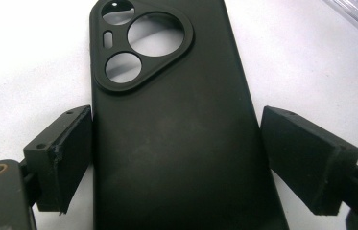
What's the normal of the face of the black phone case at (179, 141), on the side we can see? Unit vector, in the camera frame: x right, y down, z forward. [0.09, -0.29, -0.95]
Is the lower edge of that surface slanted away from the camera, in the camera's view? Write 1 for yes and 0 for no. 0
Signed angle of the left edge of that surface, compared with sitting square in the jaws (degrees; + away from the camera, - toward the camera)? 1
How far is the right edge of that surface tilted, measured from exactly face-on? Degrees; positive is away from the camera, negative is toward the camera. 5
